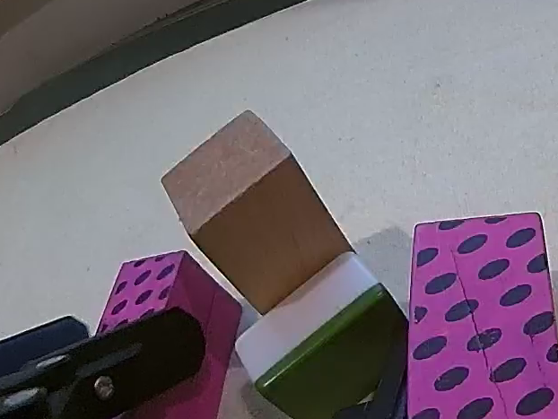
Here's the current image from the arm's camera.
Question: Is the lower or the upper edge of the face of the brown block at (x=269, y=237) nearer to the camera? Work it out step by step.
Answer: Normal (right, down, forward): x=0.34, y=0.44, z=-0.83
Result: upper

